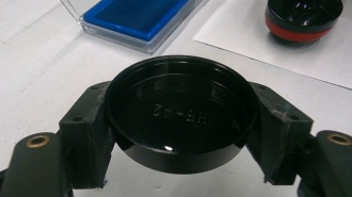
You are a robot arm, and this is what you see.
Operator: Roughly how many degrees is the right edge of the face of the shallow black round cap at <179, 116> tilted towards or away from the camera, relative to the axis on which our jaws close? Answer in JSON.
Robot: {"direction": "away", "degrees": 1}
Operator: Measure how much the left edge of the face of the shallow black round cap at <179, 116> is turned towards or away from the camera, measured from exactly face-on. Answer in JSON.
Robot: {"direction": "towards", "degrees": 6}
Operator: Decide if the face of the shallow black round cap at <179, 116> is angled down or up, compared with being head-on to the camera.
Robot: up
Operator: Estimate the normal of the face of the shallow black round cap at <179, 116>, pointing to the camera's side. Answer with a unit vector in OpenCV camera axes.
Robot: (0.06, -0.72, -0.69)
